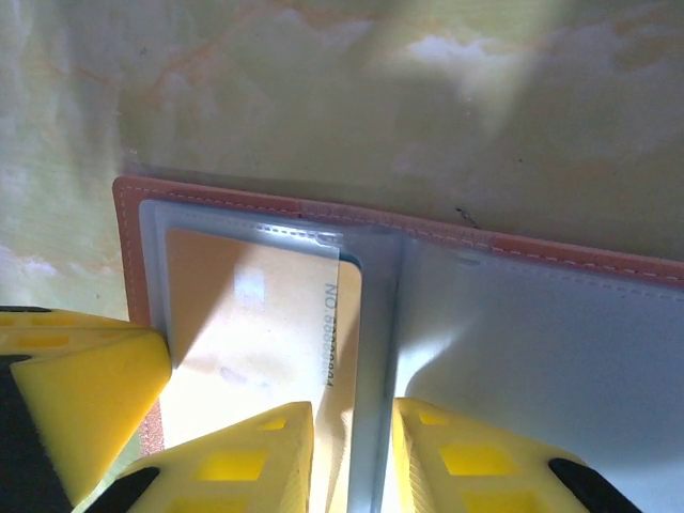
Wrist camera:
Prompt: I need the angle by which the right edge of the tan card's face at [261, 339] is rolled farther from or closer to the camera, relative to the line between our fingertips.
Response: closer by 24 degrees

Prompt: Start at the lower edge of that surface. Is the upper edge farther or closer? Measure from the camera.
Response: closer

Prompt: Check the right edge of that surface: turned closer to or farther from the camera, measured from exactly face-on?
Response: closer

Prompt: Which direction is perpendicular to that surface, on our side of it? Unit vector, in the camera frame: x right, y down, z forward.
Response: x=-0.41, y=0.30, z=-0.86

